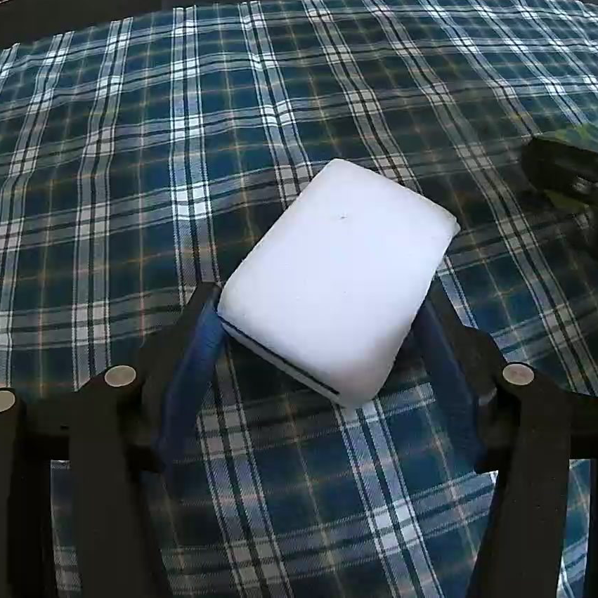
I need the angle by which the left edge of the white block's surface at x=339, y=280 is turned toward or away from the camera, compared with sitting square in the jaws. 3 deg toward
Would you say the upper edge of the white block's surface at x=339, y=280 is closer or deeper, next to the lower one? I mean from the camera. deeper
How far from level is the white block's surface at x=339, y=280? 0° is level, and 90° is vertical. 1 deg
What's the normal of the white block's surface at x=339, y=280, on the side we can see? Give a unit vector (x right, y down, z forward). [0.03, -0.37, -0.93]
